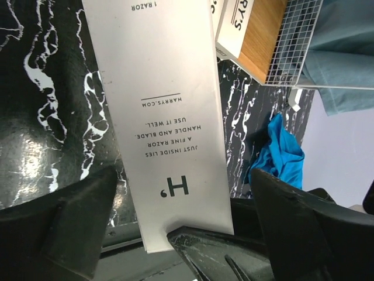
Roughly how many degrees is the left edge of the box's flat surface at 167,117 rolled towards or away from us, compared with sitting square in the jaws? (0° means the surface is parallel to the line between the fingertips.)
2 degrees towards us
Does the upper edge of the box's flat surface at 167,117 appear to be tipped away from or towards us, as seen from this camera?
towards us
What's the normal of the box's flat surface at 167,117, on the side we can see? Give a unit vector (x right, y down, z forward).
[0.03, 0.33, -0.94]
